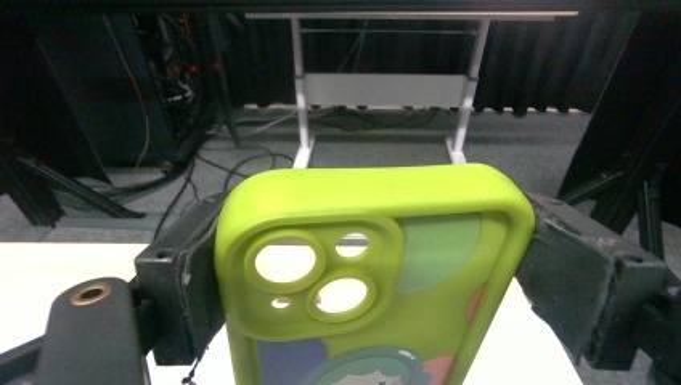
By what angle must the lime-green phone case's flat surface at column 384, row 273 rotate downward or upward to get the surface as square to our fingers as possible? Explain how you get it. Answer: Normal (right, down, forward): [0.17, 0.47, -0.87]
Fingers: [-0.01, -0.31, 0.95]
Result: turn it up by 10°
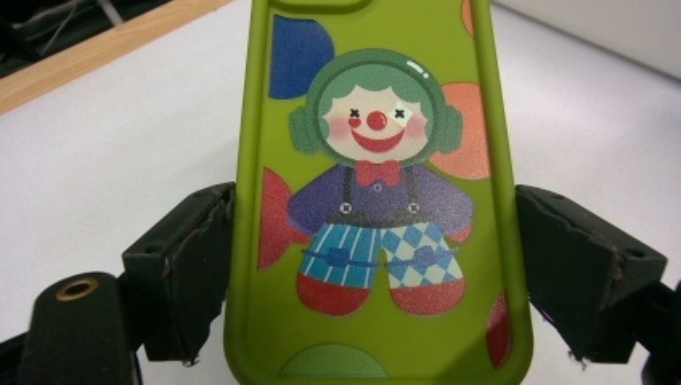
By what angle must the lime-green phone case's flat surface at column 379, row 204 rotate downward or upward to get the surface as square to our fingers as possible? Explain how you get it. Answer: Normal (right, down, forward): [0.00, -0.25, -0.97]
Fingers: [0.00, -0.30, 0.95]
Result: turn it down by 32°
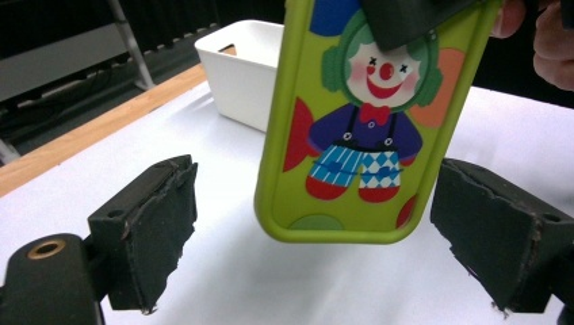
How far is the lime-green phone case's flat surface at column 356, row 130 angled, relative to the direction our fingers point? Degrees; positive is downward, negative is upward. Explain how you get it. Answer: Normal (right, down, forward): [0.22, 0.35, -0.91]
Fingers: [0.00, -0.30, 0.95]
Result: 4
